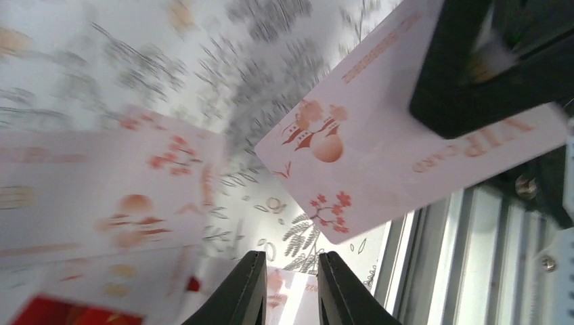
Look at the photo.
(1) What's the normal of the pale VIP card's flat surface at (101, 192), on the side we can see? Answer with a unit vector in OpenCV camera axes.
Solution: (0.28, -0.19, -0.94)
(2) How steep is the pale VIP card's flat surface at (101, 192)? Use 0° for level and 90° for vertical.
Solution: 0 degrees.
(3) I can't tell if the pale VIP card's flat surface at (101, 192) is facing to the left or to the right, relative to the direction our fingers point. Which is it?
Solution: Right.
